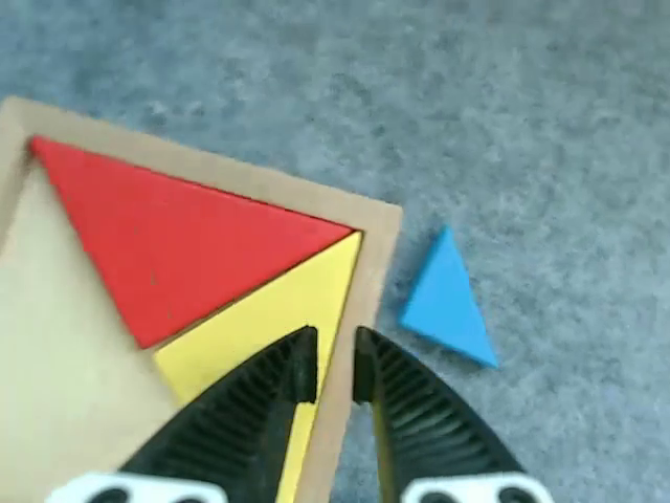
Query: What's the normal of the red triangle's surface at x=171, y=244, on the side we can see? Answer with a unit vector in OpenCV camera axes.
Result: x=0.09, y=-0.11, z=-0.99
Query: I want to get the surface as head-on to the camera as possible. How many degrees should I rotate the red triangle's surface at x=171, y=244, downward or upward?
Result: Turn it down by 7 degrees
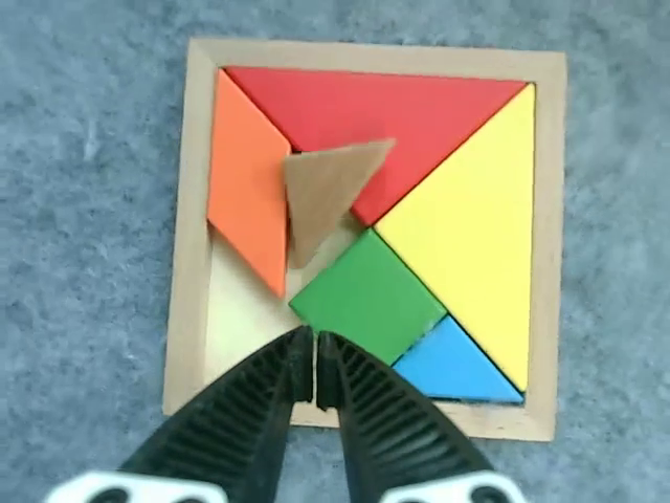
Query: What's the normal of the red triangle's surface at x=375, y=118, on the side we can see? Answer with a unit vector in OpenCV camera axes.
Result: x=-0.03, y=-0.11, z=-0.99
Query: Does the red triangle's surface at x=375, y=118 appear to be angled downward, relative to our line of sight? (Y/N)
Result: N
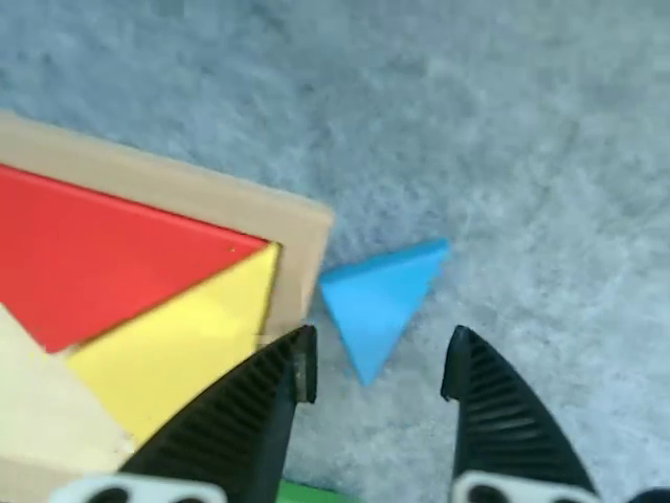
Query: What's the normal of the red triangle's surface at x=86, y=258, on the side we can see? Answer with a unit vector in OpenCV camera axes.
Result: x=-0.04, y=0.36, z=-0.93
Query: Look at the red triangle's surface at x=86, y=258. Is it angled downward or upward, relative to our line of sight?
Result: Down
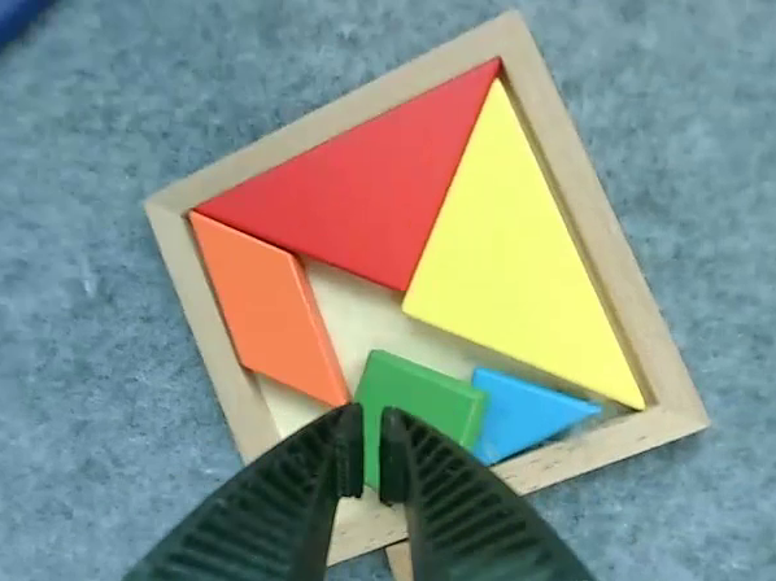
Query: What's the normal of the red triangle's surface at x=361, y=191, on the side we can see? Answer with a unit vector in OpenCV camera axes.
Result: x=-0.23, y=-0.08, z=-0.97
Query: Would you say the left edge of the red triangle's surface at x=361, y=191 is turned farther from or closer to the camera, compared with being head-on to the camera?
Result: Farther
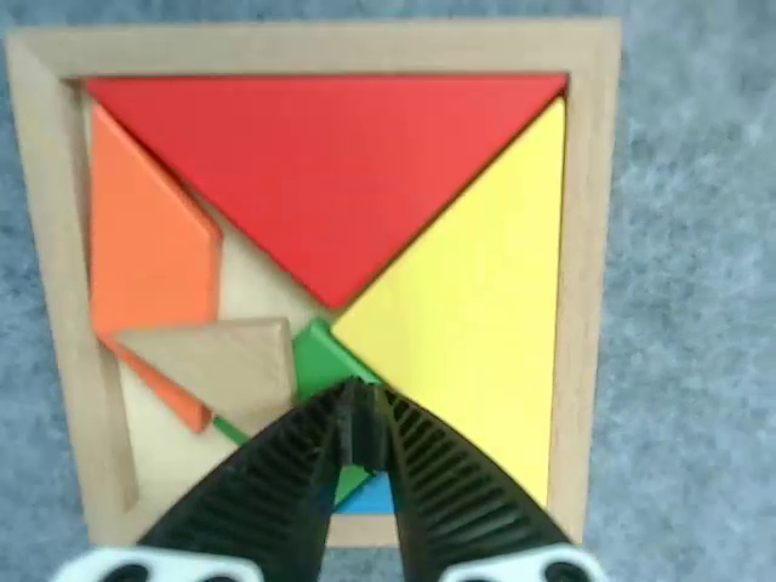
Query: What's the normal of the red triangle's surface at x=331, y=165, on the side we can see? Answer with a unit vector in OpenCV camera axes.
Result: x=-0.05, y=0.19, z=-0.98
